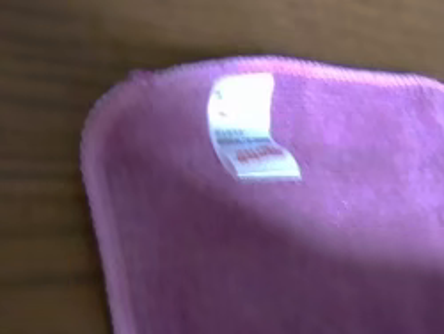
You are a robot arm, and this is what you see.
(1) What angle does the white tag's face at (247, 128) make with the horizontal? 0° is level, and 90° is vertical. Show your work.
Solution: Normal (right, down, forward): x=0.40, y=-0.27, z=-0.87
Up: x=0.39, y=-0.31, z=-0.86
Result: 3°
